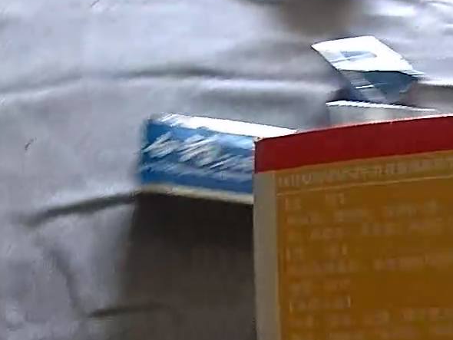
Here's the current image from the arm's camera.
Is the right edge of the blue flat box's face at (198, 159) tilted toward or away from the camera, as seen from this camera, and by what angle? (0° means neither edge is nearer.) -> 1 degree away
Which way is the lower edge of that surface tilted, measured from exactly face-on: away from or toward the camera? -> toward
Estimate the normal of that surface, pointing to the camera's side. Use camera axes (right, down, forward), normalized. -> (0.06, -0.60, -0.79)
